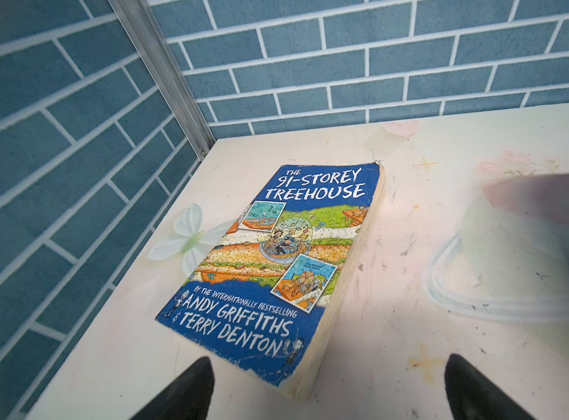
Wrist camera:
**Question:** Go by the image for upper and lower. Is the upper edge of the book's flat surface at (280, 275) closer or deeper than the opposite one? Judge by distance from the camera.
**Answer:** Deeper.

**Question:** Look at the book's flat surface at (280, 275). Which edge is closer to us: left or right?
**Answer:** The right edge.

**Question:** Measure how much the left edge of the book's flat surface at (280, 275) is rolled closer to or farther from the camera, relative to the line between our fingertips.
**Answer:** Farther from the camera by 13 degrees.

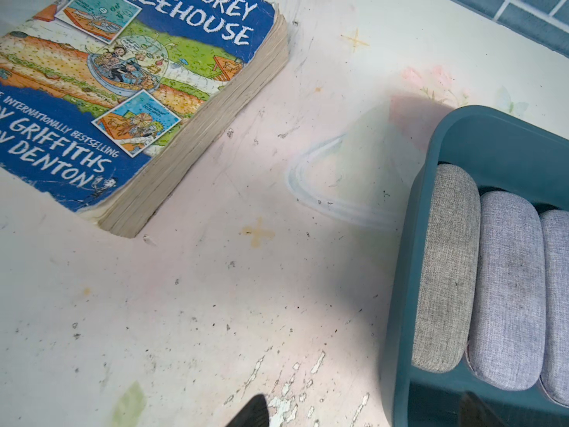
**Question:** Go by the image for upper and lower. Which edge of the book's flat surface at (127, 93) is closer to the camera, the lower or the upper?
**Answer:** The lower edge.

